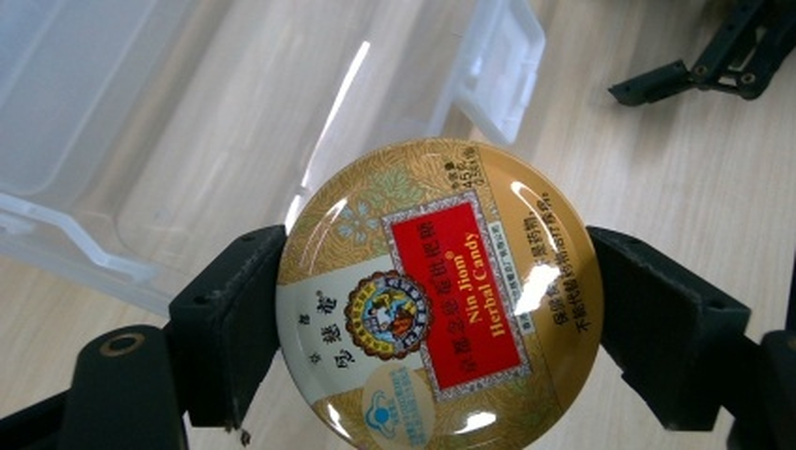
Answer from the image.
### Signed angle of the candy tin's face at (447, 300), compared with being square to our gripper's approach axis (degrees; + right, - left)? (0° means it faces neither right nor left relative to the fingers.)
0

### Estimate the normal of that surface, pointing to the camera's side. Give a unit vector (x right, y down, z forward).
(0.00, -0.05, -1.00)

